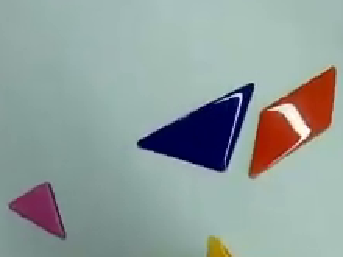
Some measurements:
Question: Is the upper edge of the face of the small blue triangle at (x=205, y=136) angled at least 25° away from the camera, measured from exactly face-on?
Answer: No

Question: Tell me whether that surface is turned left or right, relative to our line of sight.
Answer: Left

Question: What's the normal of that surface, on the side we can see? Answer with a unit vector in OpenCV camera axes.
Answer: x=-0.23, y=-0.30, z=-0.93

